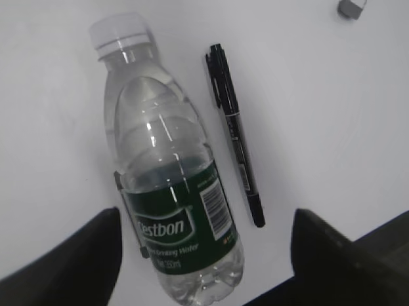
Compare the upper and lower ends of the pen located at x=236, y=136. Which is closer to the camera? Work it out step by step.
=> Ends: upper x=212, y=45; lower x=260, y=227
Axis, lower to upper (right, down, forward): (-0.27, -0.93, -0.24)
Result: Upper
